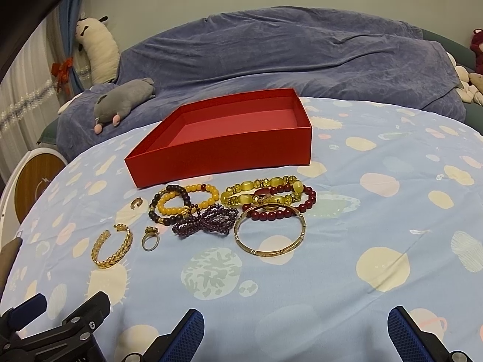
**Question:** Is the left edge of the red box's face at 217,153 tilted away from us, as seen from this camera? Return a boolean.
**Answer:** true

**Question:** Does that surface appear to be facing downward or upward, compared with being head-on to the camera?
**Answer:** downward

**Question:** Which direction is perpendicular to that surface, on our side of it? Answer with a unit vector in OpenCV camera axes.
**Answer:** [-0.08, 0.57, -0.82]

